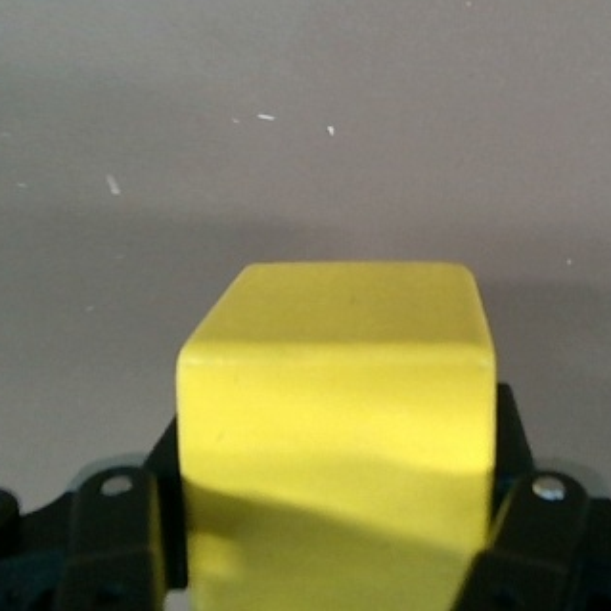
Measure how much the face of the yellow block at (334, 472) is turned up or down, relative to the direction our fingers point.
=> 0°.
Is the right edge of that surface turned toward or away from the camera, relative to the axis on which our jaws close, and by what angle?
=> 1° away.
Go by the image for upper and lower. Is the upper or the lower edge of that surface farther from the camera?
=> Lower.
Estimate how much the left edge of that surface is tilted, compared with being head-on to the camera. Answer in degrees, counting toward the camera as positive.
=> -5
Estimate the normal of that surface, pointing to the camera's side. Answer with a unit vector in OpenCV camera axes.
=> x=-0.11, y=0.31, z=-0.95
